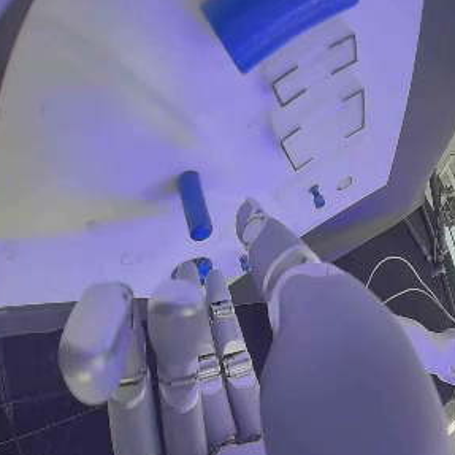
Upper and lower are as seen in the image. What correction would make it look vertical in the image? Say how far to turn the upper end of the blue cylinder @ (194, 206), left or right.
turn it right by 15 degrees
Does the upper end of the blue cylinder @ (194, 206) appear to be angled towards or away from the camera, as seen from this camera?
away
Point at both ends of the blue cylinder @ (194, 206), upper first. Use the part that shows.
(186, 172) and (203, 239)
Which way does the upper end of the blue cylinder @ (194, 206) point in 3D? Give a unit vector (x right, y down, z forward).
x=-0.33, y=-0.82, z=0.47
